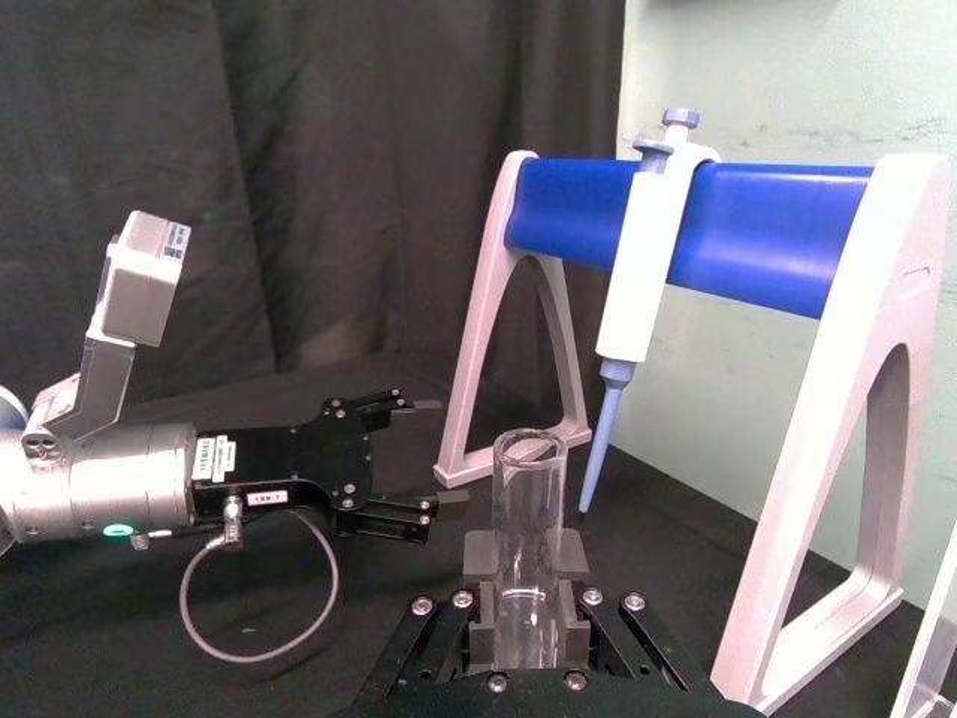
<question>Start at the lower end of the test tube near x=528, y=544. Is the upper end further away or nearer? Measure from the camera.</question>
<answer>nearer</answer>
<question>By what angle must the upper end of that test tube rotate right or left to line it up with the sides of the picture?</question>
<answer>turn it 1 deg left</answer>
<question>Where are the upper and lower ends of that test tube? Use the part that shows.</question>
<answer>x=530, y=430 and x=526, y=671</answer>
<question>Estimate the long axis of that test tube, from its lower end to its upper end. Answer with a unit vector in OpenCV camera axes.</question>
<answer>[-0.01, -0.97, -0.25]</answer>
